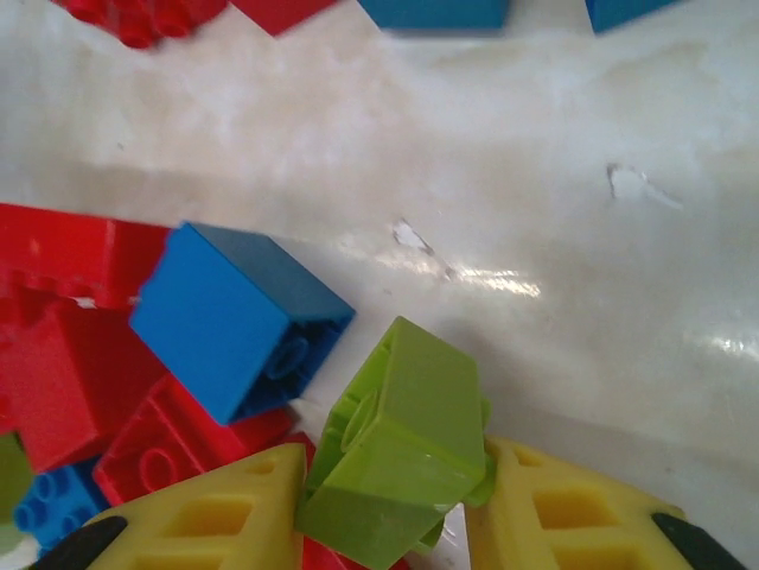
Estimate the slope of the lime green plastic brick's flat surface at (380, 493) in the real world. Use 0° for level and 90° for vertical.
29 deg

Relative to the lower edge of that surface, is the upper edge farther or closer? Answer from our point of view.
Closer

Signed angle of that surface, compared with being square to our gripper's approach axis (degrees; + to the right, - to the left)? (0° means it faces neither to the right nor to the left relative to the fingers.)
-7

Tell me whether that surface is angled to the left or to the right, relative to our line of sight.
To the left

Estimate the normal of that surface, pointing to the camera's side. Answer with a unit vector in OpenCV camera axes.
x=-0.12, y=0.40, z=-0.91

